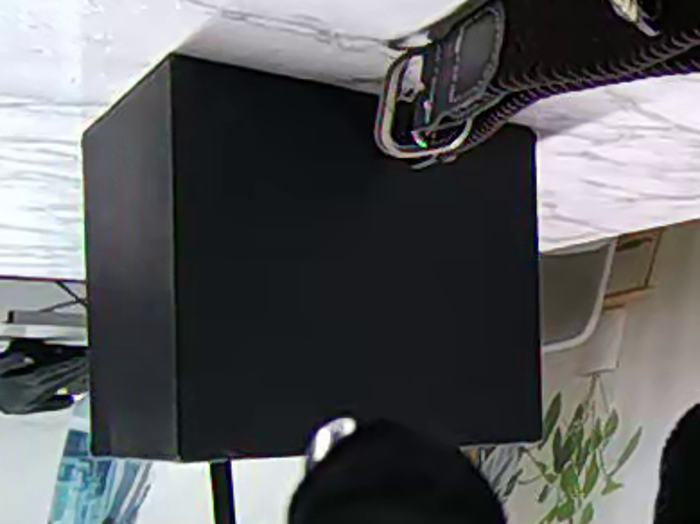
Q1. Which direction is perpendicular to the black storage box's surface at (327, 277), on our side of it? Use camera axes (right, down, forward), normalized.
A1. (0.37, -0.08, -0.92)

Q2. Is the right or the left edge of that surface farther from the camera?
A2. right

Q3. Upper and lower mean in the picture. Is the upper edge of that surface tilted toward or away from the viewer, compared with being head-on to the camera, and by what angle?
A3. away by 4 degrees

